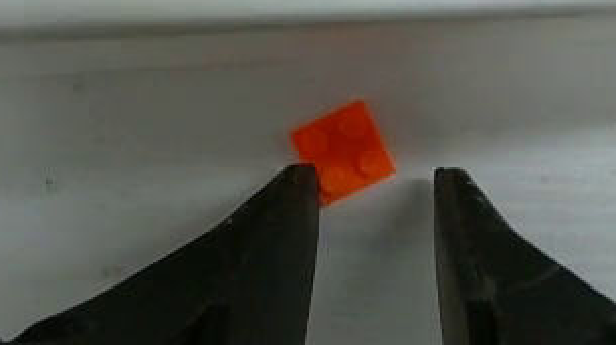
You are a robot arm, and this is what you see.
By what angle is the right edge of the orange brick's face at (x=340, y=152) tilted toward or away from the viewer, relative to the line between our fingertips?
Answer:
7° away from the viewer
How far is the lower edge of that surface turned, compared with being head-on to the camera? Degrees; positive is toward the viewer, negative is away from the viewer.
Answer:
2
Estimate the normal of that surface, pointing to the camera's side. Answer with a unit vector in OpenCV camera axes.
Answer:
(-0.03, -0.01, -1.00)
